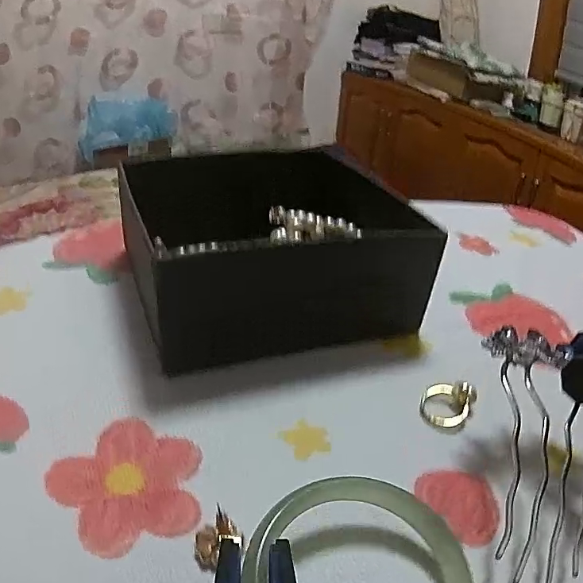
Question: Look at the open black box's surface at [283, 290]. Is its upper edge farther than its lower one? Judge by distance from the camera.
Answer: No.

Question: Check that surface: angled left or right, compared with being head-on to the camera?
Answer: Right.

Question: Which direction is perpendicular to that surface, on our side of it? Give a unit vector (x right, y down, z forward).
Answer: (0.38, 0.53, -0.76)

